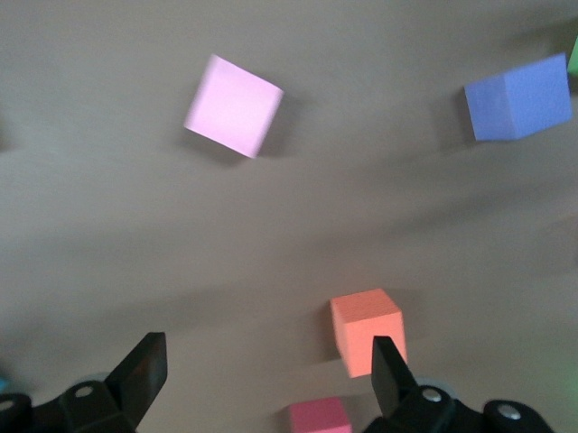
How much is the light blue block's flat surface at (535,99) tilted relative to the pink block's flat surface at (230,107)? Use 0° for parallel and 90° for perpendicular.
7°.
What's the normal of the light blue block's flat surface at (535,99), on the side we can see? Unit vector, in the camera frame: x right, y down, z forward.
x=0.05, y=0.21, z=-0.98
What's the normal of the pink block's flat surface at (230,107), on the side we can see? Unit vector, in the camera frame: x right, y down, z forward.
x=0.17, y=0.18, z=-0.97
